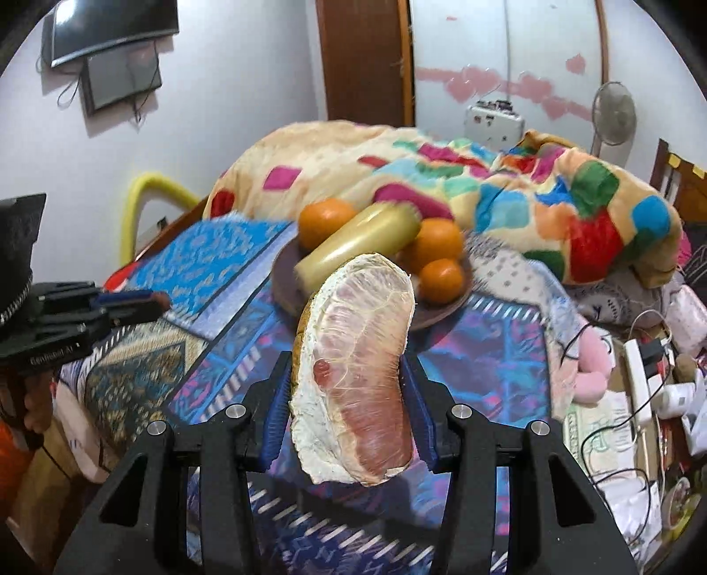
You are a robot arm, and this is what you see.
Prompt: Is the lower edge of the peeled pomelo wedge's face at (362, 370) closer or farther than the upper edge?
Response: closer

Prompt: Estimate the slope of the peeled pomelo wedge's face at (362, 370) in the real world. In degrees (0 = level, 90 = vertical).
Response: 35 degrees

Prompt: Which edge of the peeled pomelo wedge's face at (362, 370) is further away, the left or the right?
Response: right

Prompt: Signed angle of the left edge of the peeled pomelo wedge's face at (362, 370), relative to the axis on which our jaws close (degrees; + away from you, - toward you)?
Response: -22

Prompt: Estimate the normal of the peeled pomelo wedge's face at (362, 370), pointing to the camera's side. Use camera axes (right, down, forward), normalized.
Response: (0.40, -0.40, -0.83)

